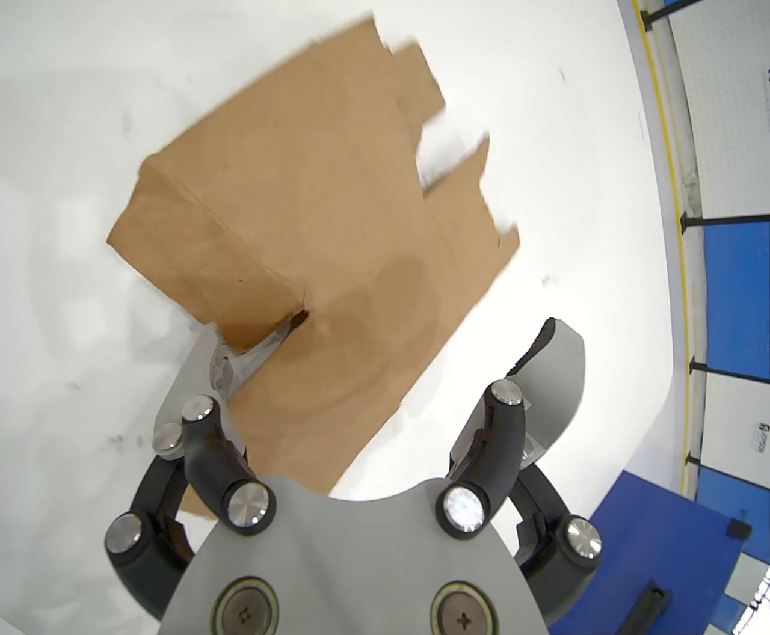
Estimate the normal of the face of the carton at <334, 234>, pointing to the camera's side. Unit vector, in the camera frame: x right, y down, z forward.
[0.51, 0.13, -0.85]

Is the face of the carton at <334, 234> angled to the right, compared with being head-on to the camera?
Yes

